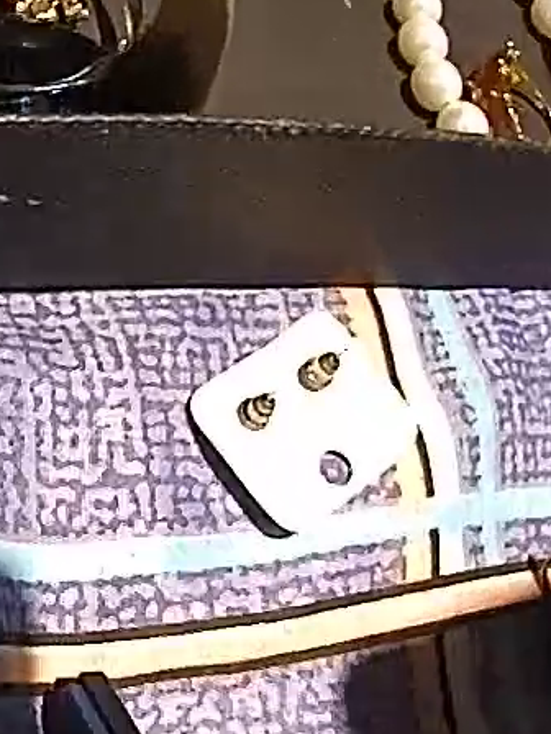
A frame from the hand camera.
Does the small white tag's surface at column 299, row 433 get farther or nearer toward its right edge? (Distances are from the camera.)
Farther
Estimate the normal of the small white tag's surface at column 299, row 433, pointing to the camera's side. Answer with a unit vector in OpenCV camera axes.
(0.45, -0.34, -0.83)
